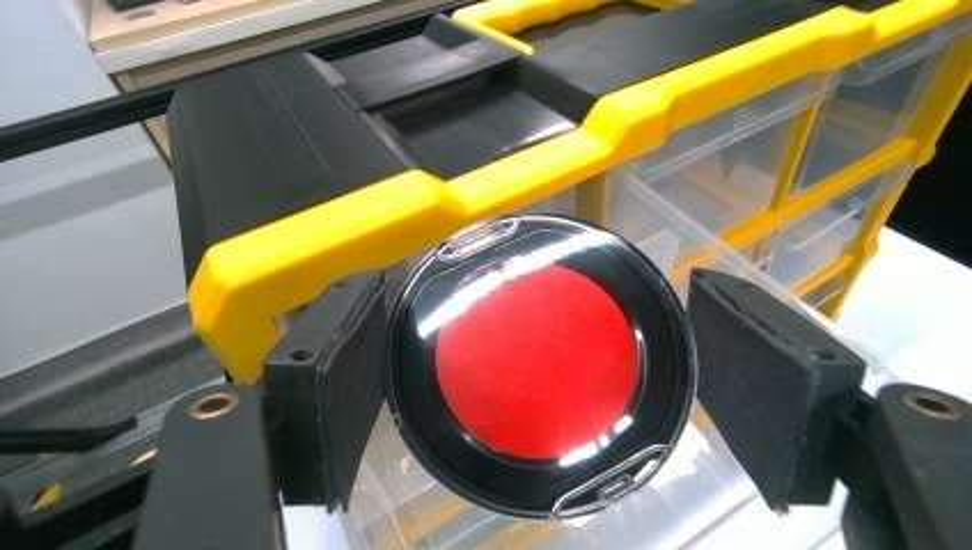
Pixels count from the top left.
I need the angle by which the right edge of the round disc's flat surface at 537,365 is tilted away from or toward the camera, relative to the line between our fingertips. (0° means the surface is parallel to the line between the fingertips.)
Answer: 3 degrees away
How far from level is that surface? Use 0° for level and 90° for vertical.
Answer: 29 degrees
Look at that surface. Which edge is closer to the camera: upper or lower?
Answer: lower
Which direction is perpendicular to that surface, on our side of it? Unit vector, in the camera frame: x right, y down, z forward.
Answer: (0.04, -0.33, -0.94)
